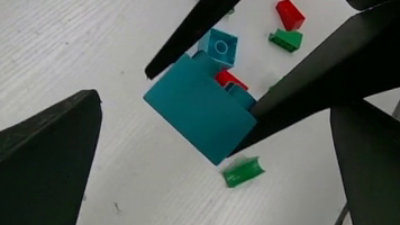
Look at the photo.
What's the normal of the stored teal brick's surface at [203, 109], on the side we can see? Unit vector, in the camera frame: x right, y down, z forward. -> [0.09, 0.13, -0.99]
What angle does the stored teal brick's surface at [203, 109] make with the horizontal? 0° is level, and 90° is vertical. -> 26°
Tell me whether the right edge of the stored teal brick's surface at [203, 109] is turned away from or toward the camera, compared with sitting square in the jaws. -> away from the camera
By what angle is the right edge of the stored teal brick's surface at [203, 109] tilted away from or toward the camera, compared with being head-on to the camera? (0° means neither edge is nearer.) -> away from the camera by 6°
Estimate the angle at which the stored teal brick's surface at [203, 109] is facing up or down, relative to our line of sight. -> down by 7°
